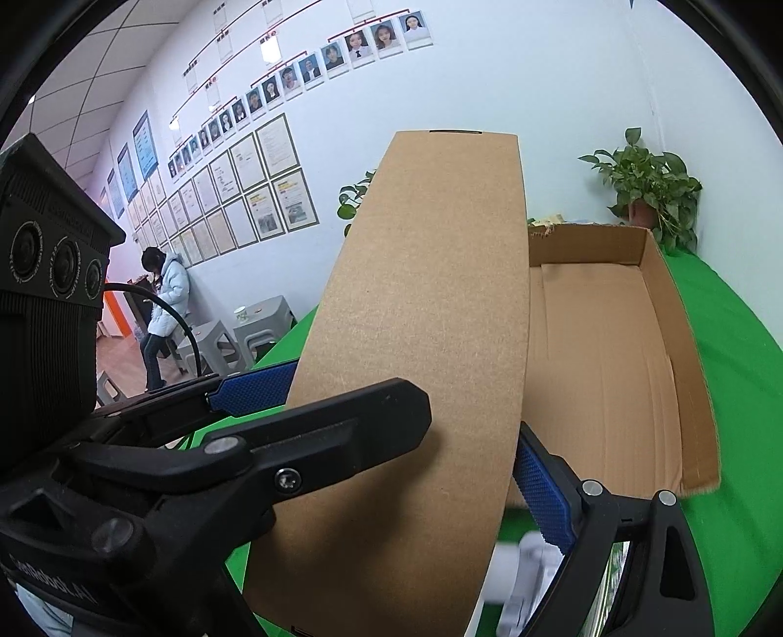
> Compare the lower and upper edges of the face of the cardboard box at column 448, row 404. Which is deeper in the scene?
upper
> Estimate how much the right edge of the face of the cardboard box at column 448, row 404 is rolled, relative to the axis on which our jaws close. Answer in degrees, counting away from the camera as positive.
-9
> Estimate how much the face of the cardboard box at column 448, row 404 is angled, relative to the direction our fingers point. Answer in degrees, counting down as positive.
-41
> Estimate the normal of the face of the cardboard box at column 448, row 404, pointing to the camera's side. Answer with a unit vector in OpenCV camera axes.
[-0.15, -0.50, -0.85]
